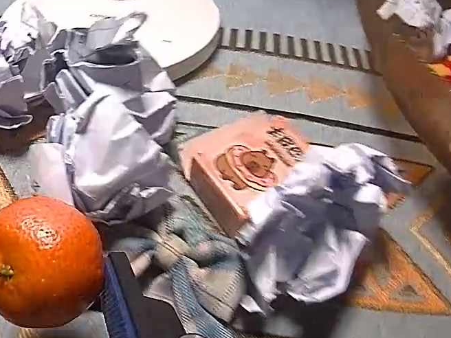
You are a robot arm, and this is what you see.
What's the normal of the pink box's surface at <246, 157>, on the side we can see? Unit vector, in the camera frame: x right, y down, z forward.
x=0.12, y=-0.66, z=-0.74
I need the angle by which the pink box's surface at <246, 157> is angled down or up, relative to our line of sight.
43° up
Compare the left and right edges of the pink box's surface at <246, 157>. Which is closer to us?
the left edge
